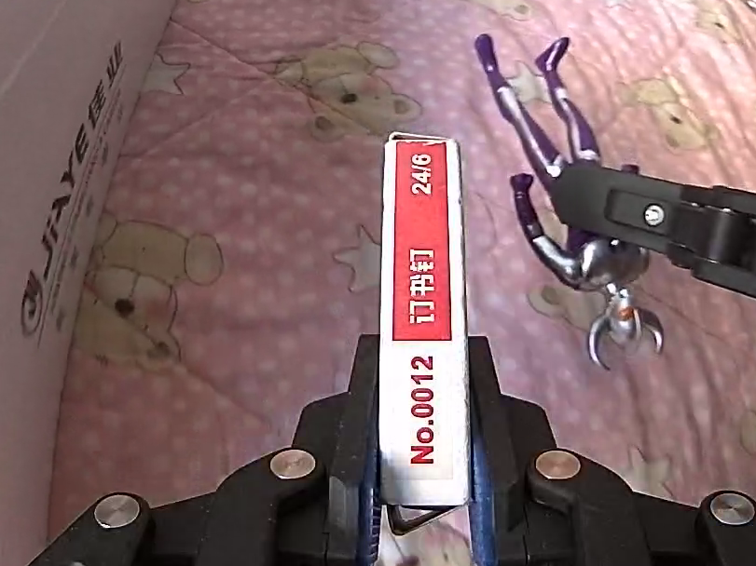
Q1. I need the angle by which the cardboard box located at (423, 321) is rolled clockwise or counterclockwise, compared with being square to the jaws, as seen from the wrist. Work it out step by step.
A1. Ends: upper (420, 134); lower (426, 507)
Axis, lower to upper (right, down, forward): [0.02, -0.93, 0.35]
Fingers: [0.05, -0.39, 0.92]
Result: CCW by 1 deg

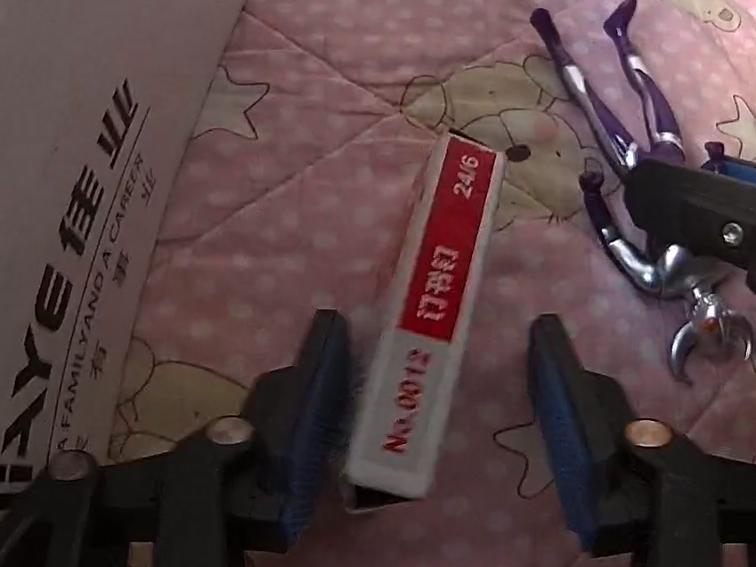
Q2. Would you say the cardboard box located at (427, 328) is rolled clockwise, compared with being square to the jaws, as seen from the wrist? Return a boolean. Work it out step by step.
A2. Ends: upper (476, 140); lower (375, 513)
Axis, lower to upper (right, down, forward): [0.29, -0.93, 0.25]
Fingers: [0.08, -0.43, 0.90]
Result: true

